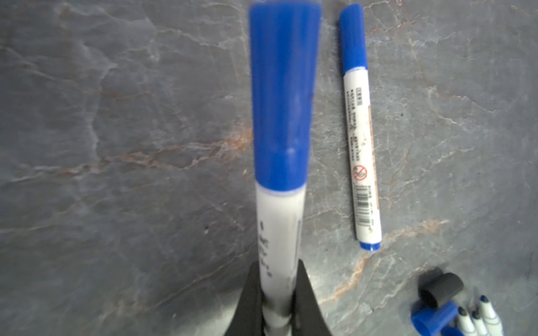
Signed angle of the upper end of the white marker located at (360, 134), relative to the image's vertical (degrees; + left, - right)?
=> 4
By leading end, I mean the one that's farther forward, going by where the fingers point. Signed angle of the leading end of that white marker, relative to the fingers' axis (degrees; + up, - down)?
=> 66
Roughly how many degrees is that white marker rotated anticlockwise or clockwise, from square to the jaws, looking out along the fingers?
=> Anticlockwise by 6°
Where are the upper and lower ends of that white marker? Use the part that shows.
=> (351, 4) and (368, 250)
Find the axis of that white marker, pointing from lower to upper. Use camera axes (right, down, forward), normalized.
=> x=-0.10, y=-0.99, z=-0.06
